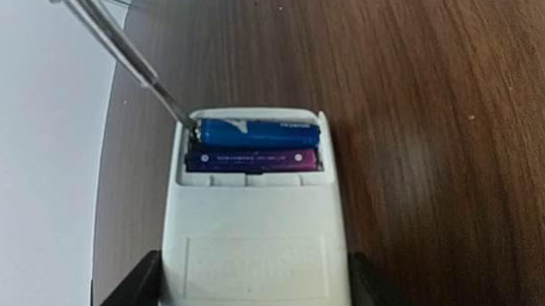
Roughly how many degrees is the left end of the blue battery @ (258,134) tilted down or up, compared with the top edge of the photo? Up by 3 degrees.
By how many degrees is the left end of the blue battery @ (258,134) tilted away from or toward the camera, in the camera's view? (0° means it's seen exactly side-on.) Toward the camera by 5 degrees.
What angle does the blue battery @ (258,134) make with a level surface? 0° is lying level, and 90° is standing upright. 60 degrees.
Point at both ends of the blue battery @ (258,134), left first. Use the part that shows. (197,131) and (319,137)
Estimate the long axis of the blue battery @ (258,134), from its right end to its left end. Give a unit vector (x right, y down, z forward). [-0.99, -0.05, -0.13]
